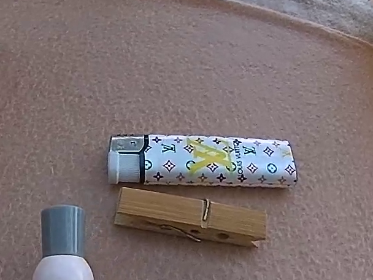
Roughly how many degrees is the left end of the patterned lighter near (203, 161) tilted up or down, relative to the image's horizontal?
2° up.
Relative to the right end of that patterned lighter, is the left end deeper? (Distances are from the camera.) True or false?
False.
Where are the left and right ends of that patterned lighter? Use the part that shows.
(108, 159) and (297, 165)
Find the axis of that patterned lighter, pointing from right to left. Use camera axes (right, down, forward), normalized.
[-0.99, -0.01, -0.13]
